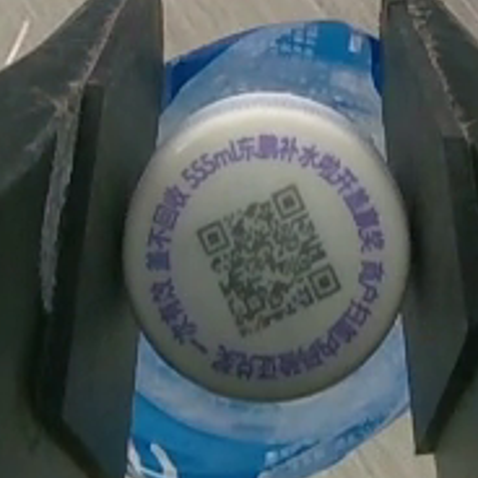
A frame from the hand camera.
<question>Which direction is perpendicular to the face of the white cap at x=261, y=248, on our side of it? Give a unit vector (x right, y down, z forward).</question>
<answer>x=-0.07, y=0.21, z=-0.98</answer>
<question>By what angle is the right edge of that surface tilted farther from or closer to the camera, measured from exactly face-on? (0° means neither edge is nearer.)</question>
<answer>3 deg closer</answer>
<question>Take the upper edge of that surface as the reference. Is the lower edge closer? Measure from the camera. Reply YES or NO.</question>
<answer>NO</answer>
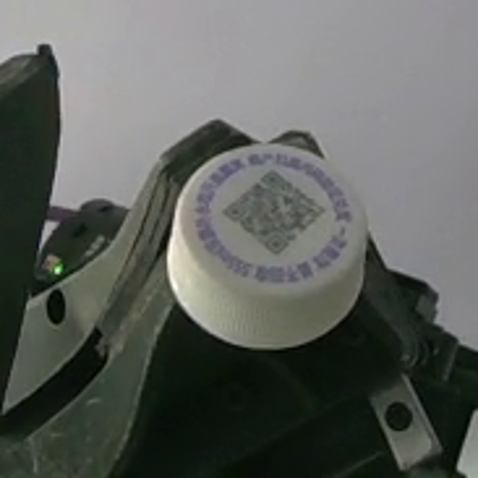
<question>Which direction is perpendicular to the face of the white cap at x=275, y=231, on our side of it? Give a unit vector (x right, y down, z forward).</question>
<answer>x=0.01, y=-0.48, z=-0.88</answer>
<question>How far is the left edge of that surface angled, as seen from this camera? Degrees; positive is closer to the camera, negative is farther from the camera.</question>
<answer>2</answer>
